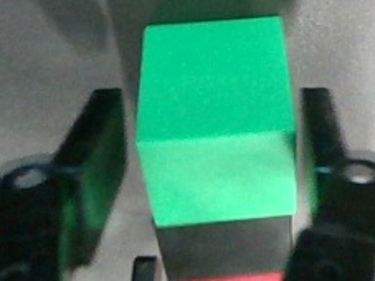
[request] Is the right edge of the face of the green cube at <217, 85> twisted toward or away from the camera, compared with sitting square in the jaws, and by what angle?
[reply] 1° away
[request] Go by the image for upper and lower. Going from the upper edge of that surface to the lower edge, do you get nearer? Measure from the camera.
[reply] Yep
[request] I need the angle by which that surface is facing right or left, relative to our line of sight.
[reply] 3° left
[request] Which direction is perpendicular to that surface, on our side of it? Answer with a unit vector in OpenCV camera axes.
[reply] [-0.07, -0.61, -0.79]
